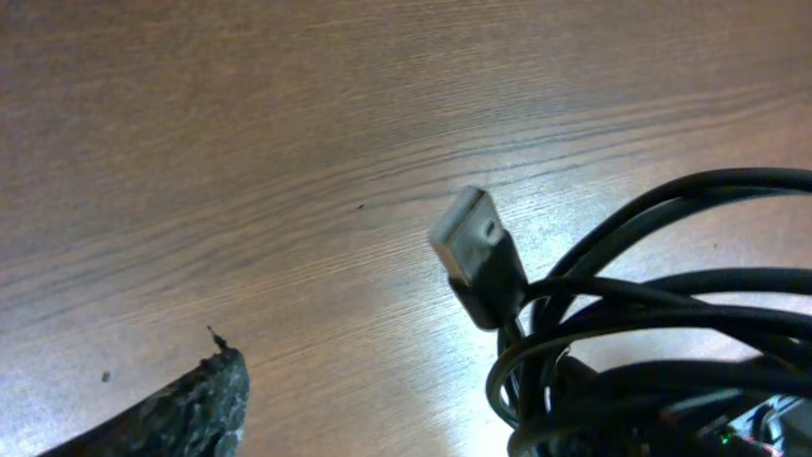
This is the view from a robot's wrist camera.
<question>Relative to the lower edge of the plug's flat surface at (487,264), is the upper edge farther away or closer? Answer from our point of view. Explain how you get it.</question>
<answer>Normal (right, down, forward): x=0.55, y=0.30, z=-0.78
Result: closer</answer>
